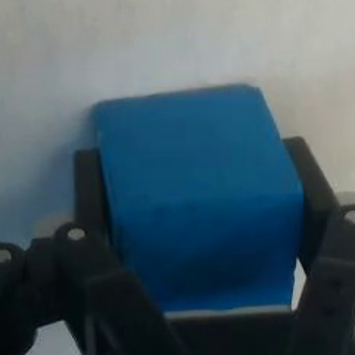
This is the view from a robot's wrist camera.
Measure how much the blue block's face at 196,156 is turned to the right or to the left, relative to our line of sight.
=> 8 degrees left
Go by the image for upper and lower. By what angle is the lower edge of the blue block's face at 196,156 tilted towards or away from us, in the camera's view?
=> 61 degrees towards
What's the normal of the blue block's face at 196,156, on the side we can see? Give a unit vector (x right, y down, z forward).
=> [-0.08, -0.86, -0.50]
